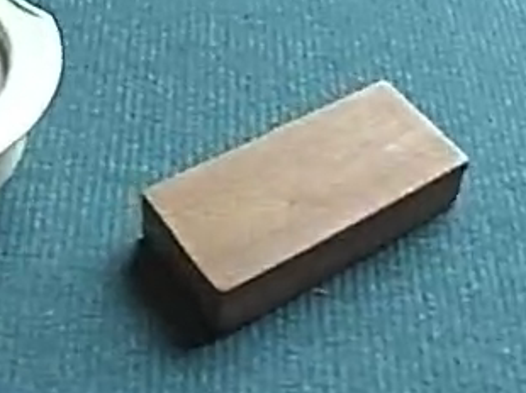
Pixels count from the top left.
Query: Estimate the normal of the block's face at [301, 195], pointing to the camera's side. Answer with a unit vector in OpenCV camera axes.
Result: (0.08, -0.61, -0.79)
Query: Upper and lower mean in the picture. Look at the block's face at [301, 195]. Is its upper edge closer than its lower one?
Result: nope
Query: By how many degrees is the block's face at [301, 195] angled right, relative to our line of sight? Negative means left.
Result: 8
